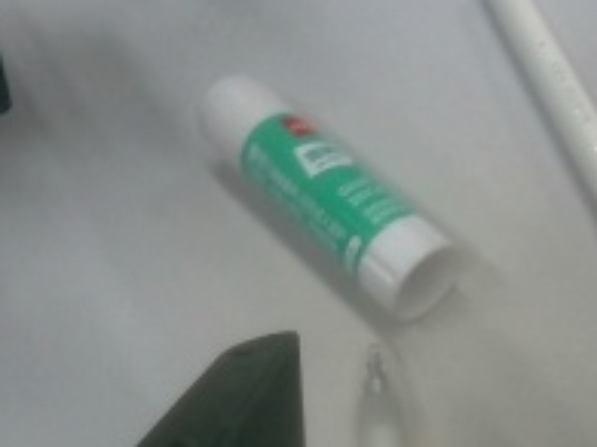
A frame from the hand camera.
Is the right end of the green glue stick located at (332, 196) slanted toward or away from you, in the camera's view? toward
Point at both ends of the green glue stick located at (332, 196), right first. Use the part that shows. (441, 294) and (211, 88)
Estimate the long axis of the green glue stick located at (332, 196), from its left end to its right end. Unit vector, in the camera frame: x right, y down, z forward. (0.56, 0.54, -0.62)
